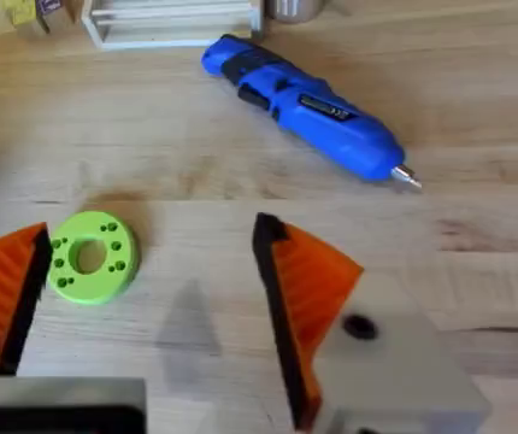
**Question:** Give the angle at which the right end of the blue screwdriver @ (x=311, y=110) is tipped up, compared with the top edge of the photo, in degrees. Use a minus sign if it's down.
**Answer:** -35

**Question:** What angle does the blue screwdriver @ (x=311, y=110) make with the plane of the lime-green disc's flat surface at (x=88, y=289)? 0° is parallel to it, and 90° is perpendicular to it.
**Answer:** 0°

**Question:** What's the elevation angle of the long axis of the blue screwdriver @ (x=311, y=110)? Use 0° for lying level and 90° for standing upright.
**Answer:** 1°

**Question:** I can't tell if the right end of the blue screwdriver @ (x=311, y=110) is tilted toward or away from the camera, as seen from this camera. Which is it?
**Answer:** Toward

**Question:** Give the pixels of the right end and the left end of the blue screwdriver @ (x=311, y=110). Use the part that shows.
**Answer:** (x=419, y=187) and (x=212, y=40)

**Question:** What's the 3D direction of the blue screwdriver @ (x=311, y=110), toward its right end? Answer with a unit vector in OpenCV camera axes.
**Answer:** (0.71, 0.66, -0.24)

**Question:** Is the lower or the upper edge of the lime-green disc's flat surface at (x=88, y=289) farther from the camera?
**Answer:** Upper

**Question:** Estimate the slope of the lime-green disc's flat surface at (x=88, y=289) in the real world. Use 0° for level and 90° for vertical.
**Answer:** 1°

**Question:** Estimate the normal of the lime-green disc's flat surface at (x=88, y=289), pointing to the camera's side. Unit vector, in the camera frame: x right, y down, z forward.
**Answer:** (0.00, -0.35, -0.94)

